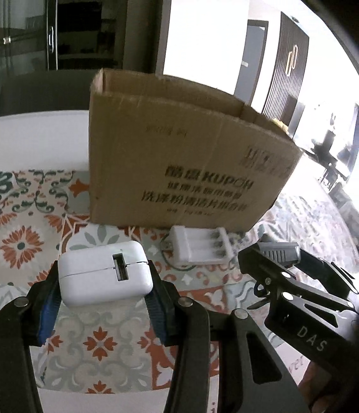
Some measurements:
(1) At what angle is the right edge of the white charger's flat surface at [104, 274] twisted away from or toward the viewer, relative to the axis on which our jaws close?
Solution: 0°
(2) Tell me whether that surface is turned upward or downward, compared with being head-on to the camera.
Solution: Up
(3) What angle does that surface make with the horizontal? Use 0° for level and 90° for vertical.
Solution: 8°
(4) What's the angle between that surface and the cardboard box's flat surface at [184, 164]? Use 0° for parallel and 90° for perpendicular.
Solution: 83°
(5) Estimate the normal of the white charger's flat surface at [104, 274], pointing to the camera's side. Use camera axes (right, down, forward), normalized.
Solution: (0.33, -0.58, -0.74)
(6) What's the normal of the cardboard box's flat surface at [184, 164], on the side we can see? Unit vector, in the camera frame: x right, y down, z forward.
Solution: (0.19, 0.74, -0.65)
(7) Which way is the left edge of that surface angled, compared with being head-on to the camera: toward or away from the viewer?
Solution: Toward
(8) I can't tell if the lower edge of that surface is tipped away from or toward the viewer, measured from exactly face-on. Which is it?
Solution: Away
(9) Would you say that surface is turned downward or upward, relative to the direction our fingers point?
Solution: Down
